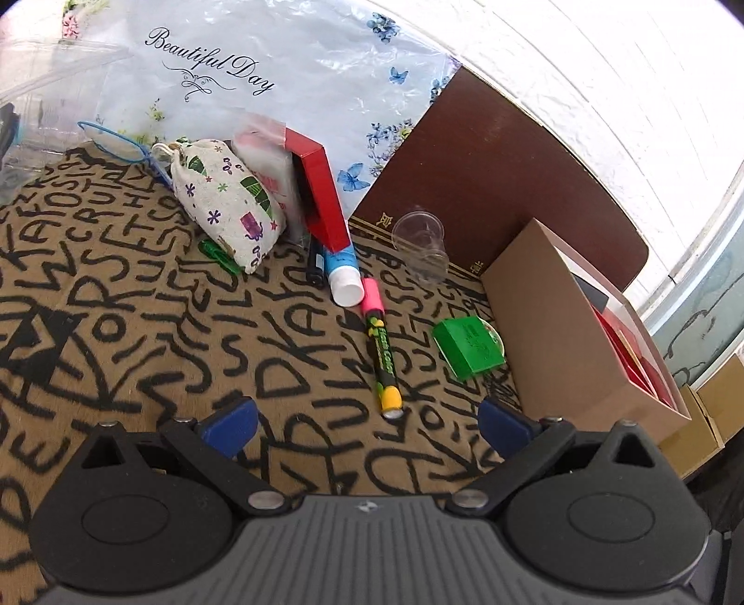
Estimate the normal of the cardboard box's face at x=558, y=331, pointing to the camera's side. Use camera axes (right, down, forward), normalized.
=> (-0.88, -0.34, -0.32)
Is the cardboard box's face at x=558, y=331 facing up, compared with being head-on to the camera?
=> yes
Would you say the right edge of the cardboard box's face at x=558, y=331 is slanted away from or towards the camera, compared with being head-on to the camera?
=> towards
